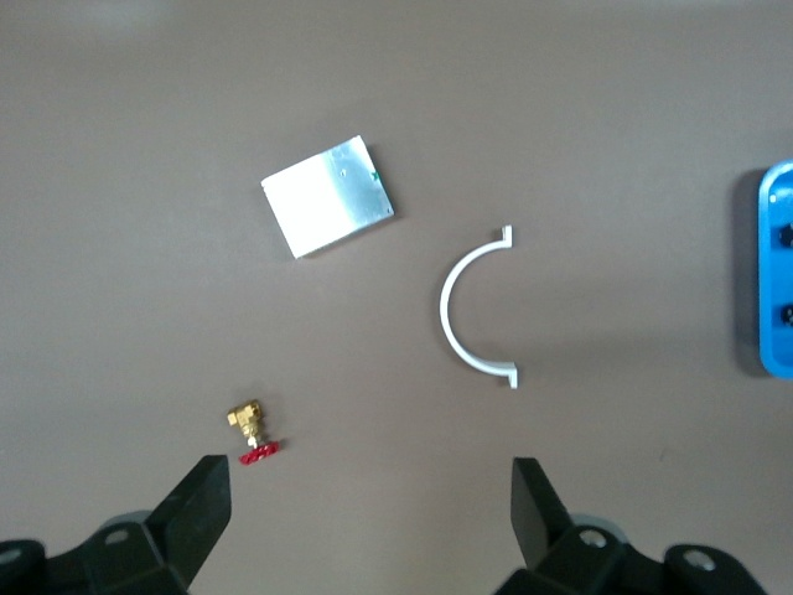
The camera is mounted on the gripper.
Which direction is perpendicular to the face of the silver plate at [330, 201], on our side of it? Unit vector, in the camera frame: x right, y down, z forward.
(-0.01, 0.09, -1.00)
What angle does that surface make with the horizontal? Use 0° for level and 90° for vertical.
1 deg.
